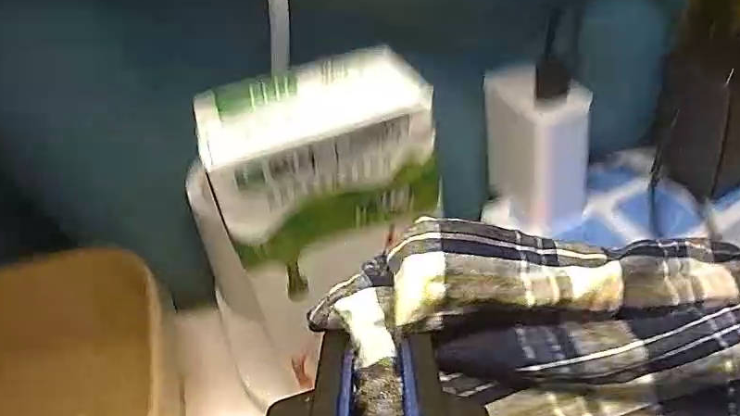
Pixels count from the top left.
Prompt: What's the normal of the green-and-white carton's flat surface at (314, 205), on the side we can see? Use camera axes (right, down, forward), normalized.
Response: x=0.28, y=0.52, z=-0.81

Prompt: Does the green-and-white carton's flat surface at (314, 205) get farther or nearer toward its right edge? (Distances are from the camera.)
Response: Farther

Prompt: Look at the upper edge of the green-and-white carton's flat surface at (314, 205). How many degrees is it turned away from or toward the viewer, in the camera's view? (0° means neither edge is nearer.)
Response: Toward the viewer by 32°

